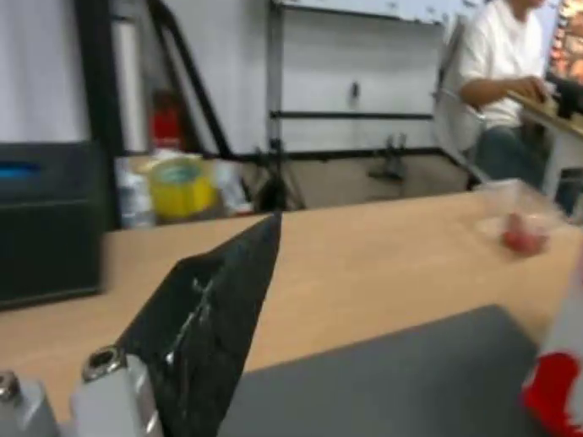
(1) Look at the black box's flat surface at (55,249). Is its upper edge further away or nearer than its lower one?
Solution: Nearer.
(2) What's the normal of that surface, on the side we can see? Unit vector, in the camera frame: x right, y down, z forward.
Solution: x=0.29, y=0.40, z=-0.87
